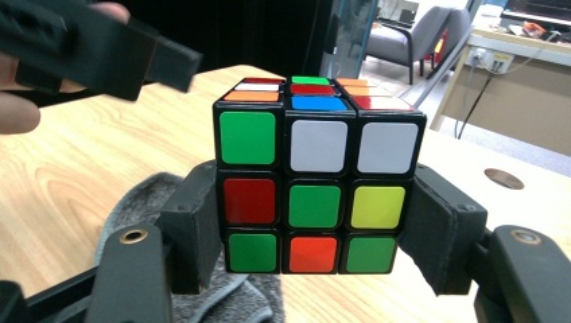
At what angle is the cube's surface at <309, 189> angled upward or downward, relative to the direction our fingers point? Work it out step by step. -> Normal (right, down, forward): (0.00, 0.37, -0.93)
Fingers: (-0.01, -0.31, 0.95)
Result: 4 deg down
